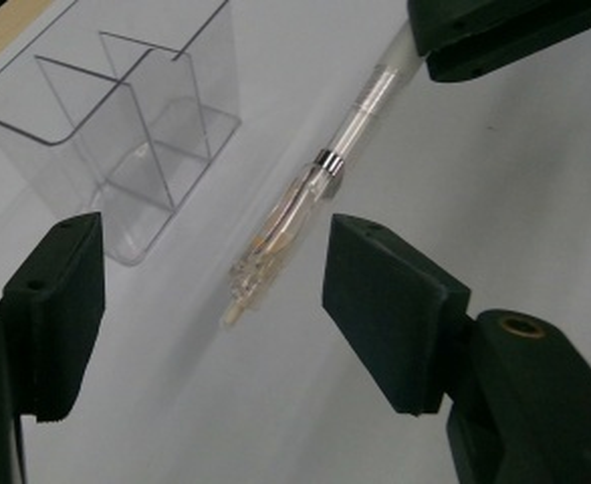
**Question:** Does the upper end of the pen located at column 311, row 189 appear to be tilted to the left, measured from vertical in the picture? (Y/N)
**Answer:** N

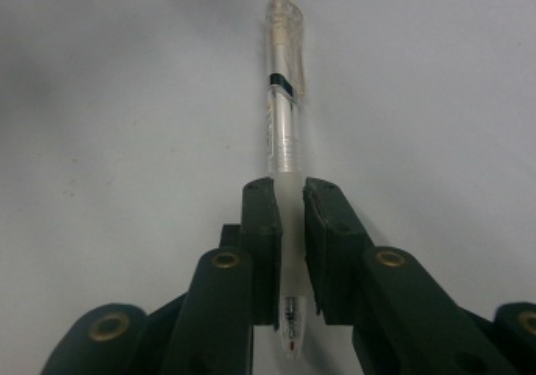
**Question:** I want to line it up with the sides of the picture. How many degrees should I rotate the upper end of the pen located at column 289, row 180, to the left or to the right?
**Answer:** Turn it right by 3 deg.

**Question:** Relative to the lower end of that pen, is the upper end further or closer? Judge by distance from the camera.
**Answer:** Further.

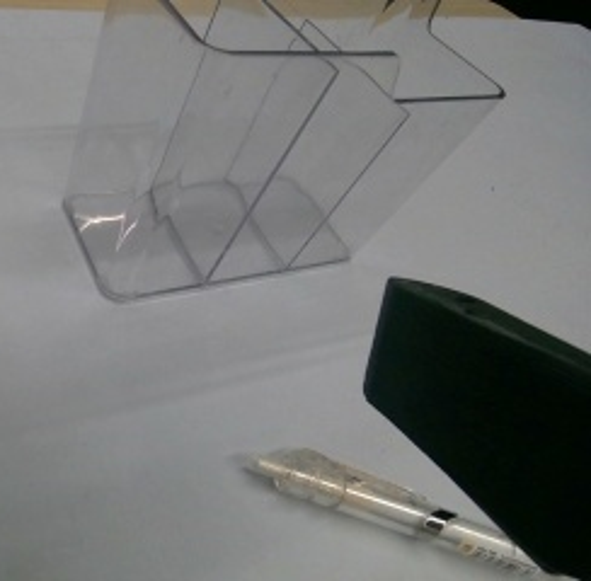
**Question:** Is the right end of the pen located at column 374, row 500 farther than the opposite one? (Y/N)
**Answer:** Y

